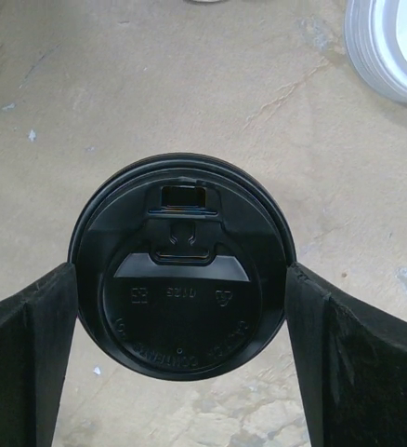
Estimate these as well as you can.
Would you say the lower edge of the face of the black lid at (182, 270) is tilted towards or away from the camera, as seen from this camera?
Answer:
Away from the camera
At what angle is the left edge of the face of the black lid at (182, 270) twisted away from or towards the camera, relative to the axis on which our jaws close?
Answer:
2° away from the camera
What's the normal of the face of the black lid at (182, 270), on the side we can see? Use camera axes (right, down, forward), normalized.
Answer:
(0.01, 0.18, -0.98)
